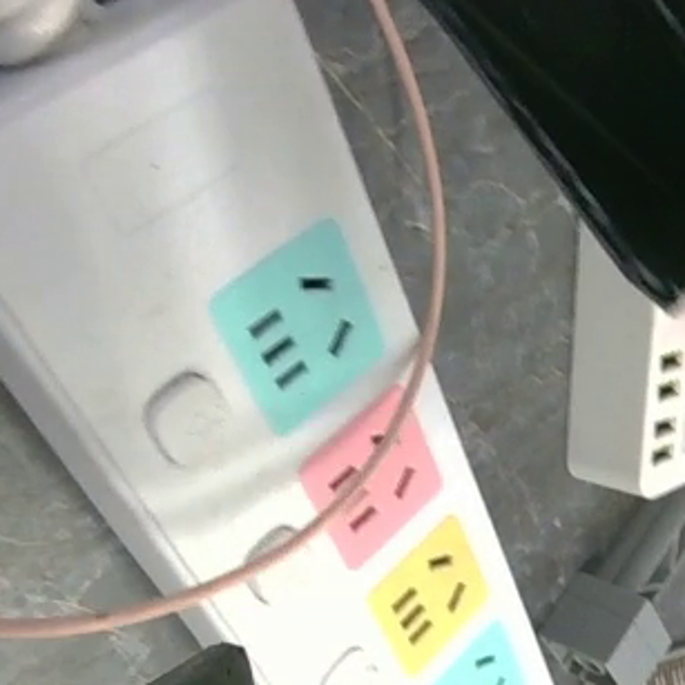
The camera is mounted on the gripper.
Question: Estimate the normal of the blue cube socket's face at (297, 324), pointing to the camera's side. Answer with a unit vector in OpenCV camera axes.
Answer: [0.62, 0.16, -0.77]

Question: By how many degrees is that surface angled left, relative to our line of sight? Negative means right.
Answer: -36

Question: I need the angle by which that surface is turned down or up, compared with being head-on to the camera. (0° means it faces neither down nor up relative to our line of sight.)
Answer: 10 degrees down

